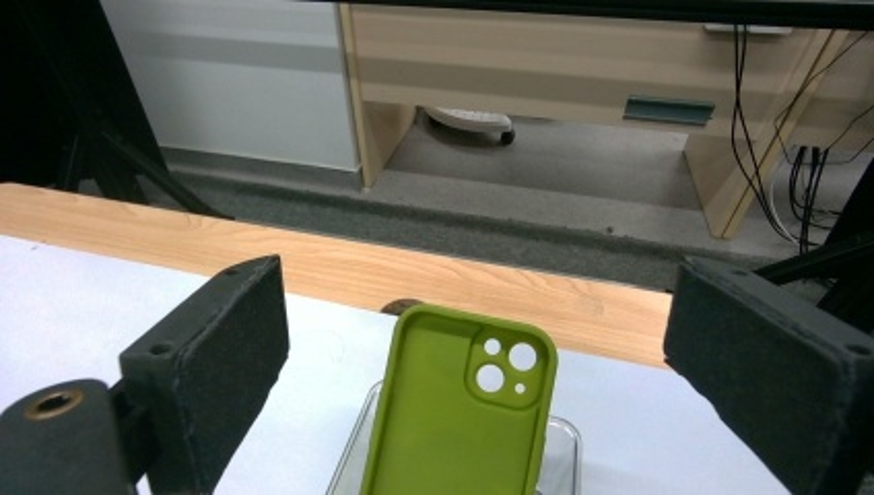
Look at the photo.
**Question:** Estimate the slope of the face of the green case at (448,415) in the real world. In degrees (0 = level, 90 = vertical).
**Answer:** 41 degrees

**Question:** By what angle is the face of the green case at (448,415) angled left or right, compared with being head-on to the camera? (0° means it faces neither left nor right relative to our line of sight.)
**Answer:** Left by 6 degrees

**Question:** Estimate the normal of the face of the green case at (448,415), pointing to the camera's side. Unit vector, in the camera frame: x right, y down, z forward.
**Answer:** (-0.12, -0.18, -0.98)

